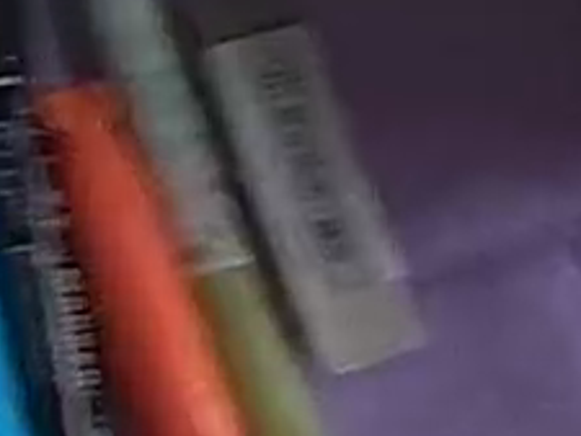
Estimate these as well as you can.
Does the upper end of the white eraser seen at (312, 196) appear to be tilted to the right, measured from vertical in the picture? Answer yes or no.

no

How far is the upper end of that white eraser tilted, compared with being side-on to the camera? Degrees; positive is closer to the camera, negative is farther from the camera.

-1

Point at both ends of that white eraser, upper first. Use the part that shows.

(253, 19) and (374, 370)

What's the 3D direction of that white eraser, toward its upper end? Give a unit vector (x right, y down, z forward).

[-0.30, -0.95, 0.01]

